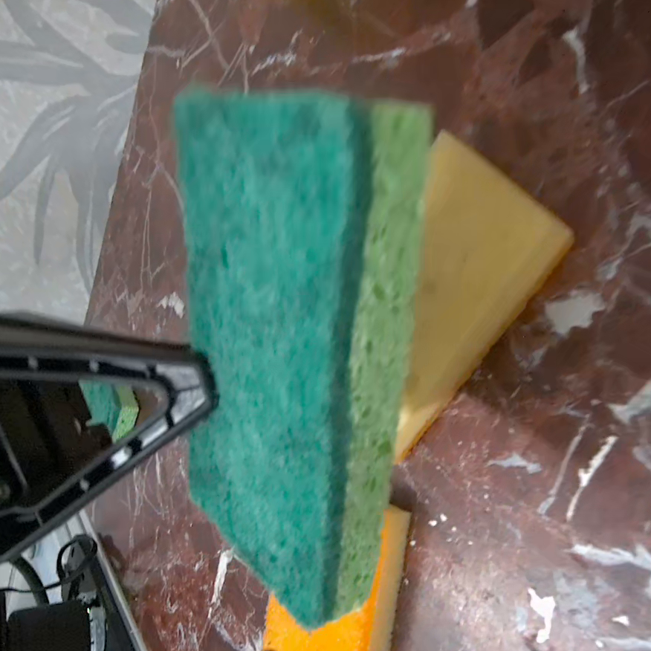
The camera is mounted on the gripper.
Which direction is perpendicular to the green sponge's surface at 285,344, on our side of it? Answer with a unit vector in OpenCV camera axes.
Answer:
[-0.79, 0.10, -0.61]
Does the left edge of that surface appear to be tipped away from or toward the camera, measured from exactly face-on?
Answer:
away
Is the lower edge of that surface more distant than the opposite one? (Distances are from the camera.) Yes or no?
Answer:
yes
